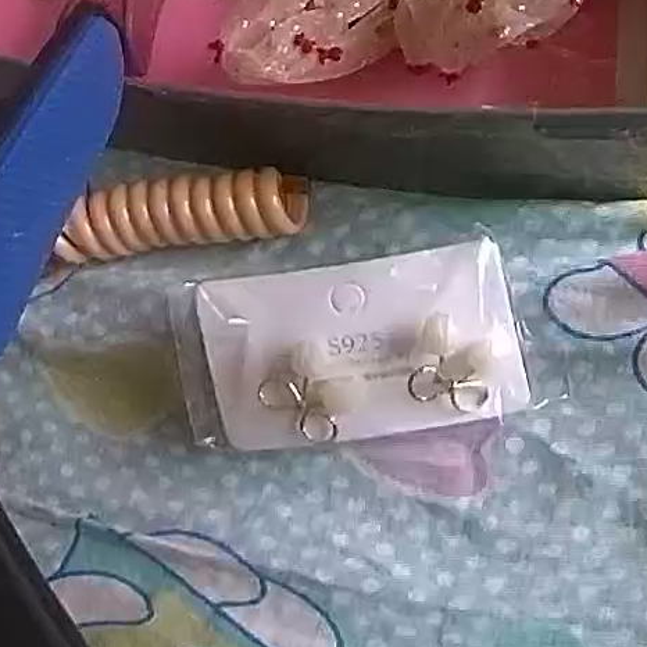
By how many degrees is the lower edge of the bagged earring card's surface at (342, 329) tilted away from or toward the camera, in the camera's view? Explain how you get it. Normal (right, down, forward): x=-0.14, y=0.13, z=-0.98
Result: Away by 8°
